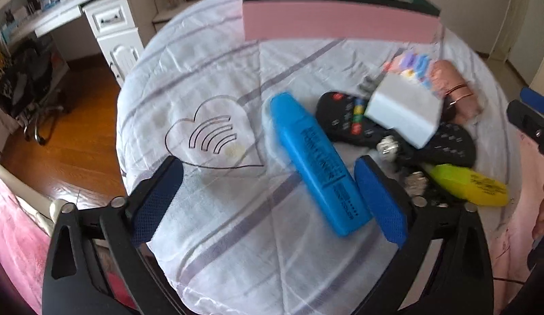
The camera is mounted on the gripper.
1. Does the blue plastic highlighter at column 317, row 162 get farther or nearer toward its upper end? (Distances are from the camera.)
Farther
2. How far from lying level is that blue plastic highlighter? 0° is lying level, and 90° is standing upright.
4°
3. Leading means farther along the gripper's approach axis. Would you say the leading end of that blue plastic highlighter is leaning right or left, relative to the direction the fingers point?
Left
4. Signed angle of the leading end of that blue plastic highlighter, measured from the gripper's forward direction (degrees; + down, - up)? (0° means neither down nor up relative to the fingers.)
-35
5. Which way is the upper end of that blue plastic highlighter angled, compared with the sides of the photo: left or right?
Left
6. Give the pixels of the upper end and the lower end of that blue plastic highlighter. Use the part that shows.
column 276, row 95 and column 357, row 228
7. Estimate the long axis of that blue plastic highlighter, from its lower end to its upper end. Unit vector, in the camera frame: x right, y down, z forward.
x=-0.42, y=-0.84, z=0.35
